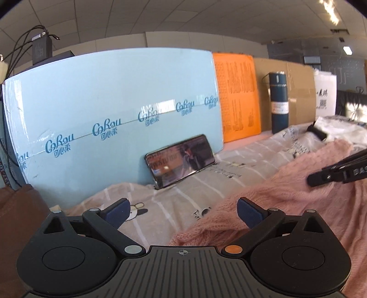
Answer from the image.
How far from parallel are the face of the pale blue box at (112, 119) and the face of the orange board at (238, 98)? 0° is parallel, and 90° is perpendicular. 21°
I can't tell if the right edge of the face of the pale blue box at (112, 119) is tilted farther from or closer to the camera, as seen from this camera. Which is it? Farther
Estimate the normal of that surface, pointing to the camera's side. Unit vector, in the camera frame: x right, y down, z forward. x=0.62, y=0.13, z=-0.78
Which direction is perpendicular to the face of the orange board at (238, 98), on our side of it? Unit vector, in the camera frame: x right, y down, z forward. x=0.31, y=0.23, z=-0.92
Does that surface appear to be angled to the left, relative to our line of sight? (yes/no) No
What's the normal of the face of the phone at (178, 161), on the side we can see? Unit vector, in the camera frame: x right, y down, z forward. x=0.49, y=-0.28, z=-0.83
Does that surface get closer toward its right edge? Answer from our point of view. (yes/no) No
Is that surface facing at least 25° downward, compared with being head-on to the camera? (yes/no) No
